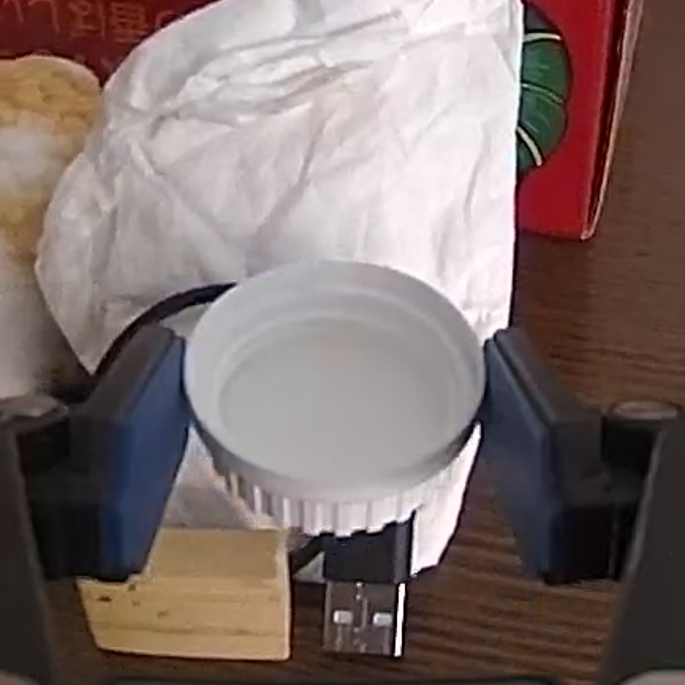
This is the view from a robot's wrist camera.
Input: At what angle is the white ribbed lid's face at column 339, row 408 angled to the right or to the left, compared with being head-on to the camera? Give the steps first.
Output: Normal (right, down, forward): (0.00, -0.69, -0.73)
Result: 0 degrees
